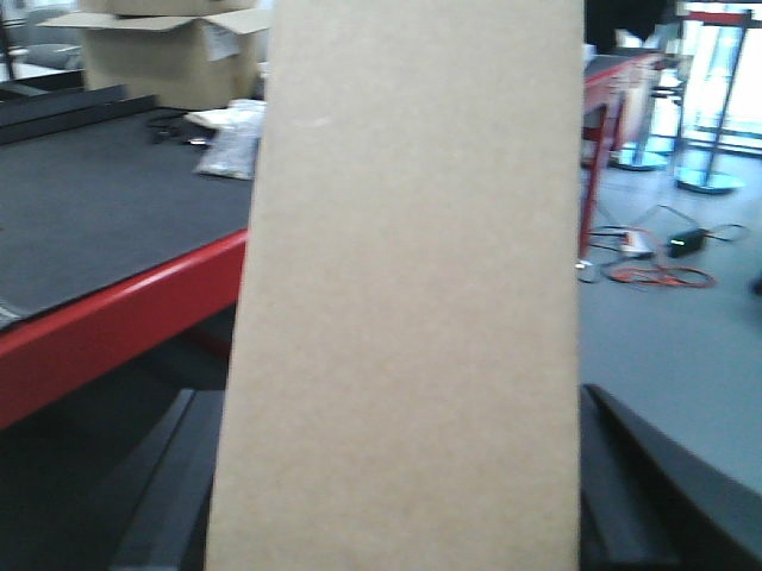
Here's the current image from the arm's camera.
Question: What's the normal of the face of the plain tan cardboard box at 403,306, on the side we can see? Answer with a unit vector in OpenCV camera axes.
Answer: [-0.02, -0.17, -0.99]

